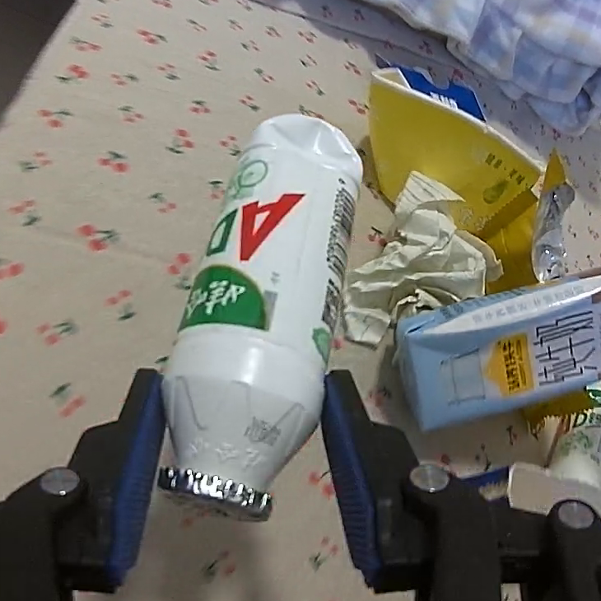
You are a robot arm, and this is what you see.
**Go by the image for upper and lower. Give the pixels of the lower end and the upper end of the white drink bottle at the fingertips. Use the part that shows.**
(217, 511) and (312, 116)

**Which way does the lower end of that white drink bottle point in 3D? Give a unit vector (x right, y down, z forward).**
x=-0.18, y=0.87, z=-0.47

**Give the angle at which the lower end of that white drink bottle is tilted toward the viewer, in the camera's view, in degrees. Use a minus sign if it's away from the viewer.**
30

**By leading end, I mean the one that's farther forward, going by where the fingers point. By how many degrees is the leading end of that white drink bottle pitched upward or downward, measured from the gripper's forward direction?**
43° upward.

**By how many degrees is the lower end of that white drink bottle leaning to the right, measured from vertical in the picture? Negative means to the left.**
-14

